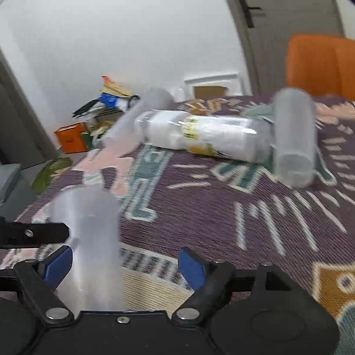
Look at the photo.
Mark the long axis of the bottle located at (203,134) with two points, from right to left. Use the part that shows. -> (271,147) and (134,126)
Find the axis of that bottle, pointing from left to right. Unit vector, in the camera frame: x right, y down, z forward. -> x=0.78, y=0.23, z=-0.58
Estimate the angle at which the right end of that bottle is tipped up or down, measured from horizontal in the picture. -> down by 9°
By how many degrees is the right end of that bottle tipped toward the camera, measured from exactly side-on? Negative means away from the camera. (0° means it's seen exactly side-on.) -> 34
